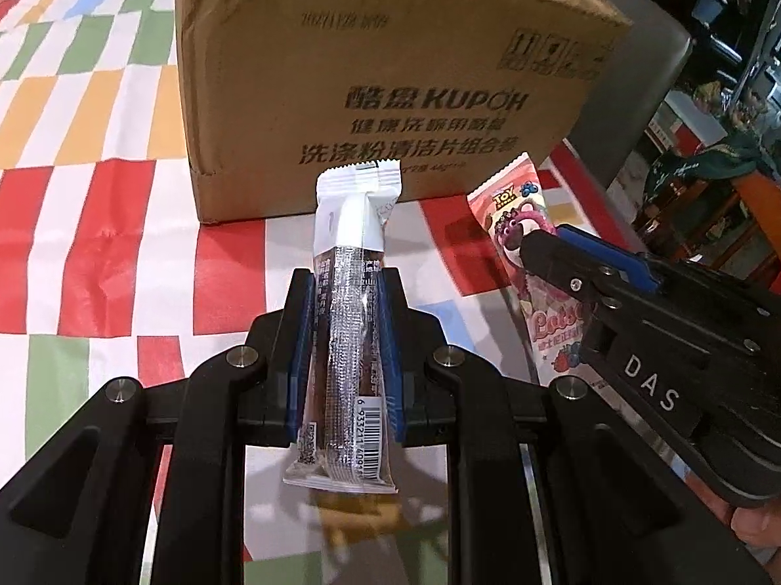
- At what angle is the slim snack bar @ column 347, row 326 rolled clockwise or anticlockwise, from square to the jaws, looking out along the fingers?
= 2° clockwise
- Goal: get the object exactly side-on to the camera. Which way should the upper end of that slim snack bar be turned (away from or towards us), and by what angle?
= turn it 10° towards us
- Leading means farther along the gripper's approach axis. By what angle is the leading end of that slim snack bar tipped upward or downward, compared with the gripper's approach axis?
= 46° upward
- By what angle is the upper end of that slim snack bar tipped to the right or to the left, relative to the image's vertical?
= 1° to the right
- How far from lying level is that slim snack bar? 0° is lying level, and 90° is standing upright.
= 13°
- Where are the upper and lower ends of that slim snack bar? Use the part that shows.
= column 350, row 158 and column 343, row 492
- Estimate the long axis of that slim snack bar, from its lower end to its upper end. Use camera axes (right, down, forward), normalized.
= (-0.02, -0.97, 0.22)
